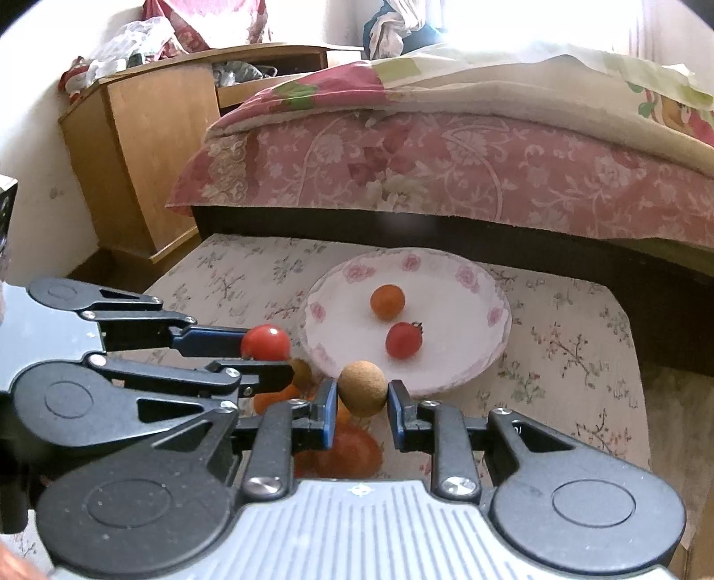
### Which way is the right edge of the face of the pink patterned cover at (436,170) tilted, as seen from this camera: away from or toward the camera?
toward the camera

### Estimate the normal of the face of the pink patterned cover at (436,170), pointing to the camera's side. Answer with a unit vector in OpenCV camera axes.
(-0.42, 0.27, -0.87)

